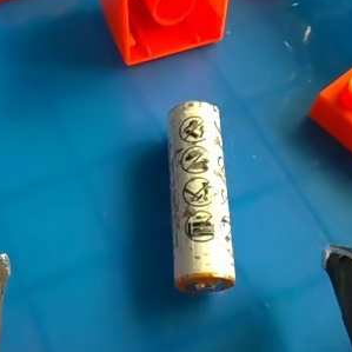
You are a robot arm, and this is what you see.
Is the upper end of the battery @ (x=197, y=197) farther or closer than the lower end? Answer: Farther.
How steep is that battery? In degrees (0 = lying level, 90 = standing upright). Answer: 0°.
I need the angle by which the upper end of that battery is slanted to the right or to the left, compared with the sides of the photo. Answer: Left by 4°.
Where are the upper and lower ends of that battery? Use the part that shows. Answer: (x=190, y=101) and (x=204, y=290)
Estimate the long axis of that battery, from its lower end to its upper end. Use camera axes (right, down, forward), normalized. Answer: (-0.05, -0.87, 0.49)
